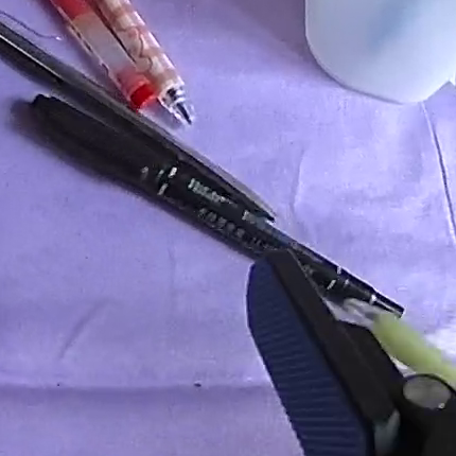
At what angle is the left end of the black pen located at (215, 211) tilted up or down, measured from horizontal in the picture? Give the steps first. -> Ends: left (29, 106); right (400, 313)
Result: up by 29°
